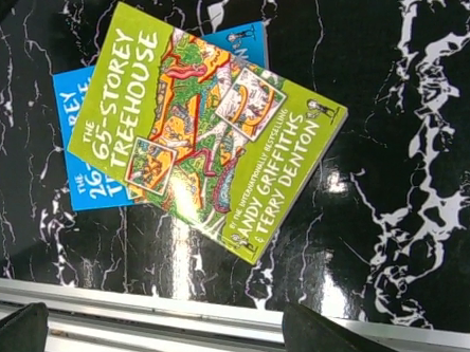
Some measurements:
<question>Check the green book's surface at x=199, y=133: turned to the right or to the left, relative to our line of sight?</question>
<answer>to the left</answer>
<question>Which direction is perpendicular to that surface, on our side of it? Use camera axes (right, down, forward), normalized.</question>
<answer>(-0.25, 0.00, -0.97)</answer>
